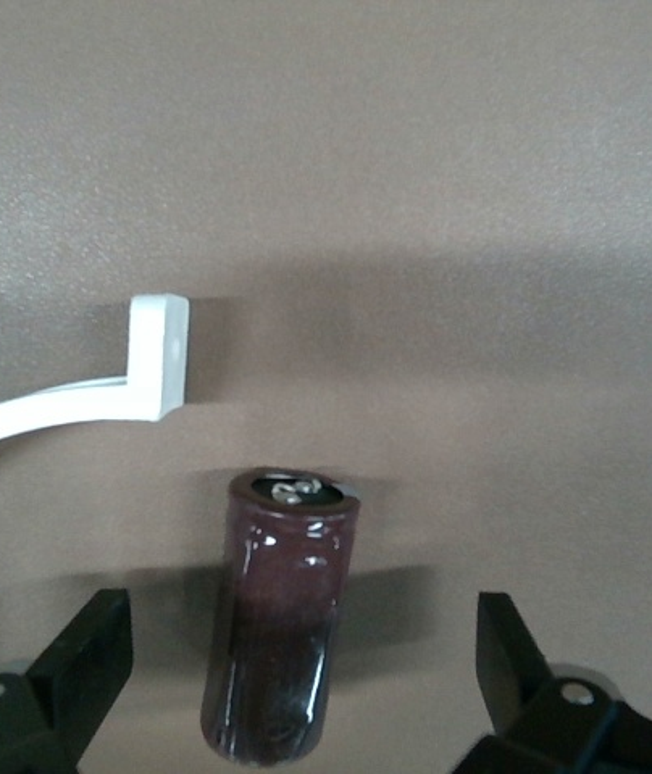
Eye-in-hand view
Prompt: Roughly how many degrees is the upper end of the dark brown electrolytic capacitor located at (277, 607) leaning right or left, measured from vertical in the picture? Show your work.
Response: Ends: upper (292, 470); lower (260, 765)
Result: Right by 6 deg

